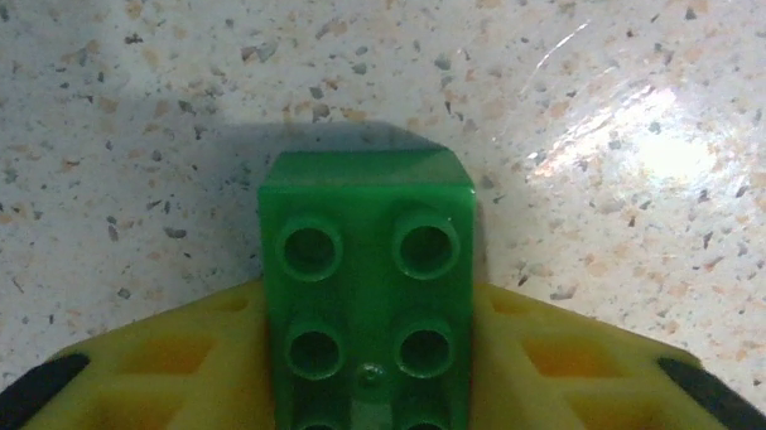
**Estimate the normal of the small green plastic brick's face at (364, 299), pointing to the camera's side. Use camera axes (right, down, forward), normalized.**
x=0.02, y=0.41, z=-0.91

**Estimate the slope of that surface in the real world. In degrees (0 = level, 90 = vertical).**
1 deg

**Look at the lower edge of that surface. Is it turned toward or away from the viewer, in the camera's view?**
away

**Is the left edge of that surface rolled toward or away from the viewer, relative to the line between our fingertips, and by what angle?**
0 deg

